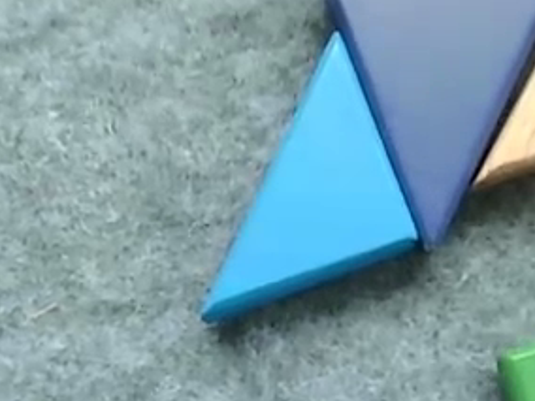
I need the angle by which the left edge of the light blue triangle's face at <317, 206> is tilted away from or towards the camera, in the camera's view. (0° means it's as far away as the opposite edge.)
away from the camera by 4°
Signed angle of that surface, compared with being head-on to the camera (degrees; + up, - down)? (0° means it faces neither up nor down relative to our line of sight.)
14
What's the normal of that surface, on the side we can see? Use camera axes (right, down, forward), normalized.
(-0.12, -0.25, -0.96)
